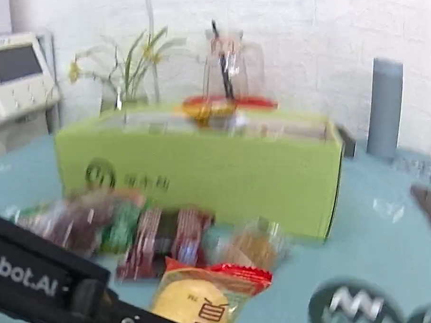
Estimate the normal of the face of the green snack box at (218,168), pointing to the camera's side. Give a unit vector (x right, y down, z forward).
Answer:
(-0.25, 0.28, -0.93)
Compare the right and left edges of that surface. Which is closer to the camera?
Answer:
The right edge.
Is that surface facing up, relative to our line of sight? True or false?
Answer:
False.
